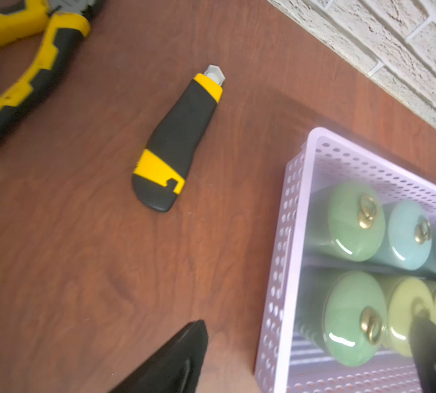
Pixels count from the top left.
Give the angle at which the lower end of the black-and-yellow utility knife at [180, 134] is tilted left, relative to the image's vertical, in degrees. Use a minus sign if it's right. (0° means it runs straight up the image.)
28
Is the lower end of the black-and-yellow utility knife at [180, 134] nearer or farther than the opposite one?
nearer
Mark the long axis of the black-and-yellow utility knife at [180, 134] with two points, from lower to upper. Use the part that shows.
[142, 205] and [217, 66]
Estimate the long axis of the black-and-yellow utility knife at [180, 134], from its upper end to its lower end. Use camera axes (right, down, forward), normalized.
(-0.37, 0.89, -0.25)
